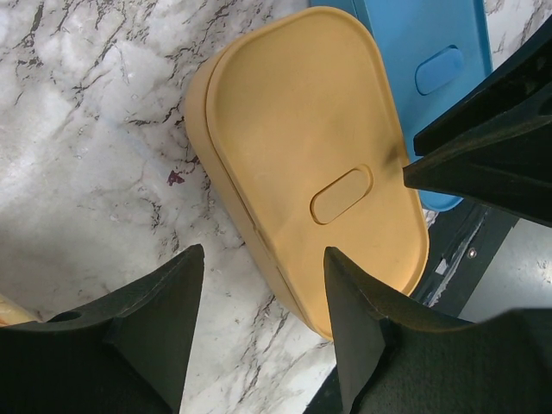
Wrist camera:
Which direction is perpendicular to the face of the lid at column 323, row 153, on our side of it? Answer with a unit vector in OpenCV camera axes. (0.47, 0.19, -0.86)
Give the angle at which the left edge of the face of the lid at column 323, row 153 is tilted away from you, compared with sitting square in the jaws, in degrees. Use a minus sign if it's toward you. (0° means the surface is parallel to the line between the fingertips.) -28
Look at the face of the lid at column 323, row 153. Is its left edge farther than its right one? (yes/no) no
